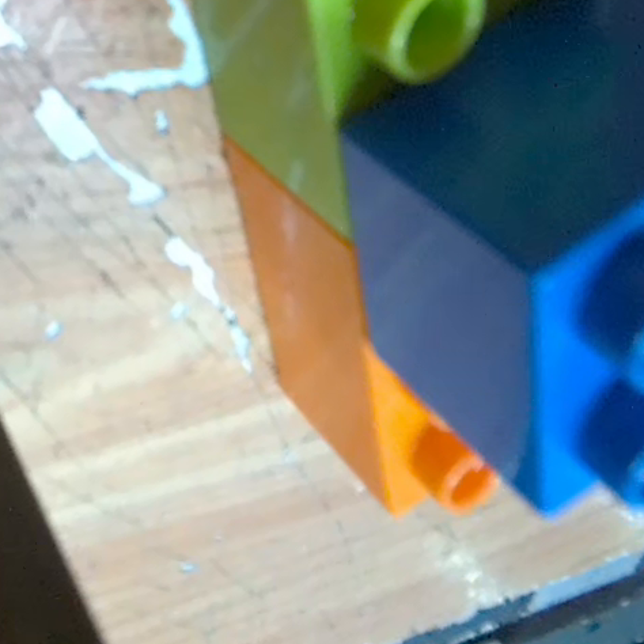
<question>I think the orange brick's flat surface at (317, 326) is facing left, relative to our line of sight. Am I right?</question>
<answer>yes</answer>
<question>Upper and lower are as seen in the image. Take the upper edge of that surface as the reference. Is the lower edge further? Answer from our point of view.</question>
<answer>yes</answer>
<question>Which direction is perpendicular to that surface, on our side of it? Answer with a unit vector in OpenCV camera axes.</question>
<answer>x=-0.77, y=0.53, z=-0.35</answer>
